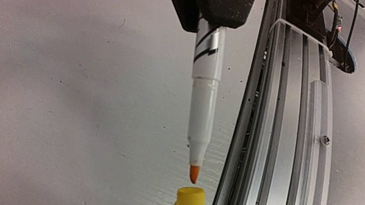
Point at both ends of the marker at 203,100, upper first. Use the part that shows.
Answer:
212,18 and 194,183
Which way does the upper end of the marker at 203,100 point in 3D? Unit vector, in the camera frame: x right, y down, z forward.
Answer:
x=0.10, y=-0.99, z=-0.04
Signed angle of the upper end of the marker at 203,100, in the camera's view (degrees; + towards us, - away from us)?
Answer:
2
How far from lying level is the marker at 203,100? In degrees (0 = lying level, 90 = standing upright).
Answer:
34°.
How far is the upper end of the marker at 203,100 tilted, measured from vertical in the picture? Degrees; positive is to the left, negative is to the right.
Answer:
-6
